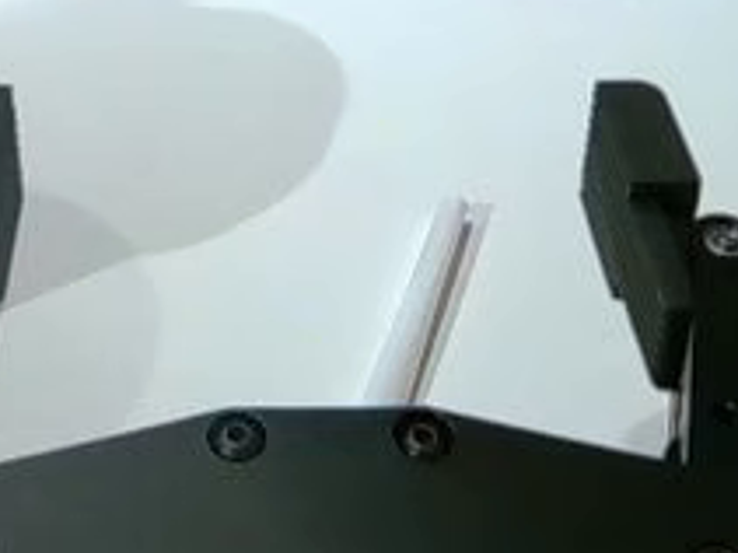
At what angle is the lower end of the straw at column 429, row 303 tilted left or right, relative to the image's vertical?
20° left
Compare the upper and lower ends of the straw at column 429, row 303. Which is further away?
upper
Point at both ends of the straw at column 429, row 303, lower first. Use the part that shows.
column 389, row 412 and column 468, row 198
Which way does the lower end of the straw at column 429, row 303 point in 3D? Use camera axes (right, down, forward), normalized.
[-0.31, 0.67, -0.67]
